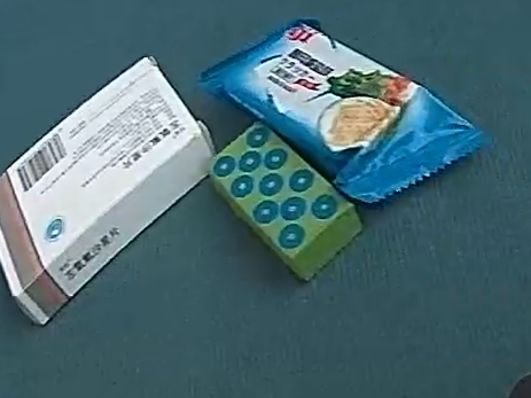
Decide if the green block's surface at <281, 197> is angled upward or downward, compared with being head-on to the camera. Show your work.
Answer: Normal (right, down, forward): x=-0.34, y=-0.59, z=-0.73
Result: Up
